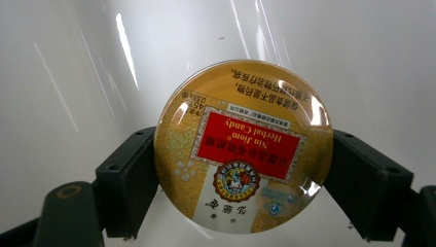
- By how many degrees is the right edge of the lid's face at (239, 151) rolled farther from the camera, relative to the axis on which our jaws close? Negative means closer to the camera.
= 0
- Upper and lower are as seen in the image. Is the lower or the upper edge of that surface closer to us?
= The upper edge.
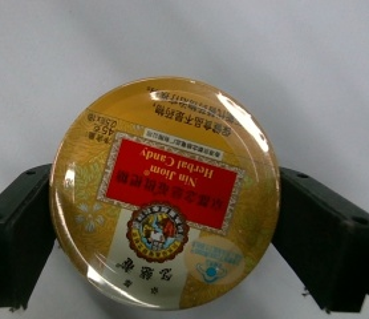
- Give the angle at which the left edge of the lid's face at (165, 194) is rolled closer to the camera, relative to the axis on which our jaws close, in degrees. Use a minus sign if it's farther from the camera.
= 4
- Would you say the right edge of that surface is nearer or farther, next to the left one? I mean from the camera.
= Farther.
